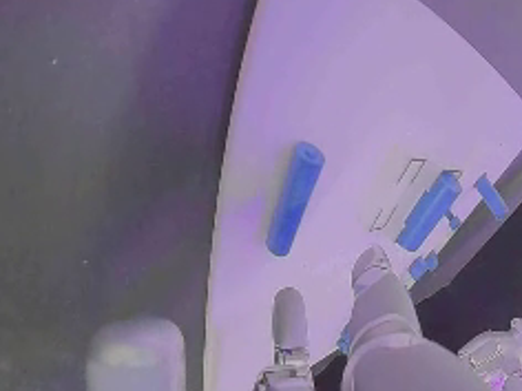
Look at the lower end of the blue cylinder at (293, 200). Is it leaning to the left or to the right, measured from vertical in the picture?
Left
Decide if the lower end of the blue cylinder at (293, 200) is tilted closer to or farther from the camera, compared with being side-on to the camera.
Farther
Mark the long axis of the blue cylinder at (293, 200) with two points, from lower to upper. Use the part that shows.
(274, 254) and (314, 145)
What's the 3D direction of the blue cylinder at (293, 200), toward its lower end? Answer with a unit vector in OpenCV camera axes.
[-0.26, 0.78, 0.58]
